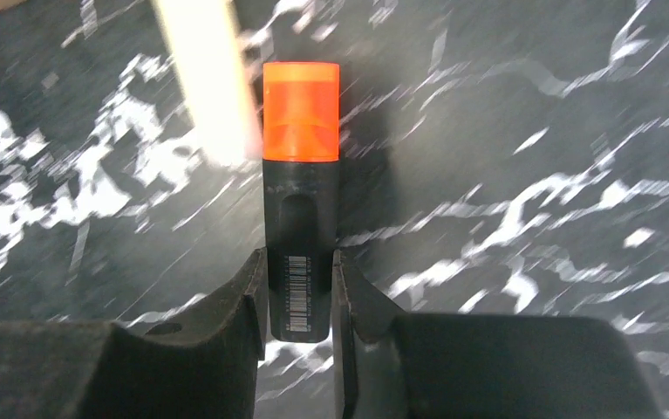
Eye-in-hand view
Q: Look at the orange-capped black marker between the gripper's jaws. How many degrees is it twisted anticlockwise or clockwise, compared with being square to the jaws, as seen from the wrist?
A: clockwise by 2°
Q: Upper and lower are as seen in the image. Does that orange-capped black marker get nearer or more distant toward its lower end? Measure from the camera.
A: more distant
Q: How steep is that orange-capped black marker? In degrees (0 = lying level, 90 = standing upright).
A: 2°
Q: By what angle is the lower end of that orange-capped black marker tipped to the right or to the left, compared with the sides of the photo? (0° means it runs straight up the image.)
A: 0°
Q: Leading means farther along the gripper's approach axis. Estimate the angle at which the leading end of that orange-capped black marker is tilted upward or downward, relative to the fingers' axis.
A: up by 54°
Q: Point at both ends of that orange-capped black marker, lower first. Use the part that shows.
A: (300, 342) and (302, 62)
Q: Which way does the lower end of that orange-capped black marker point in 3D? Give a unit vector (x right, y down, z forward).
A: (-0.03, 0.97, 0.23)
